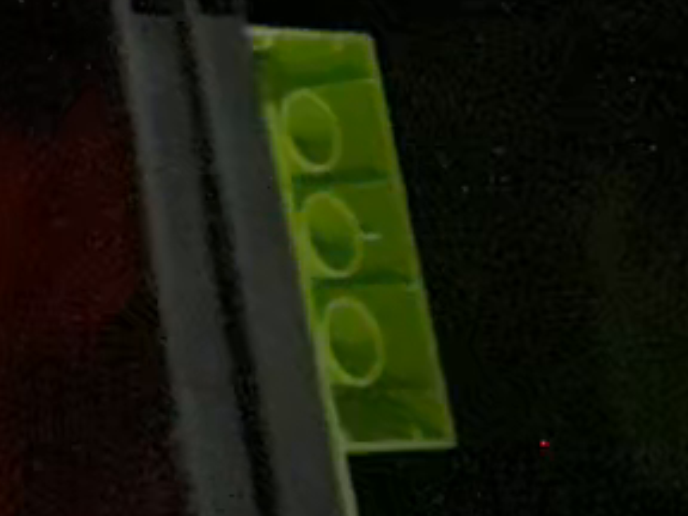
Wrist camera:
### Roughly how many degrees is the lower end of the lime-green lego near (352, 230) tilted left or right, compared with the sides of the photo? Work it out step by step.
Ends: lower (402, 452); upper (304, 21)
Result: Right by 13°

